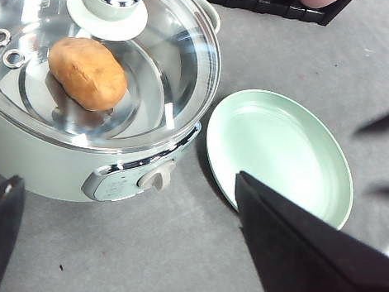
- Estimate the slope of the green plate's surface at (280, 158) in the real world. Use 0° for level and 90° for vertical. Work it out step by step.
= Normal (right, down, forward): [0.40, -0.43, -0.81]
Up: [0.40, -0.42, -0.81]
Result: 0°
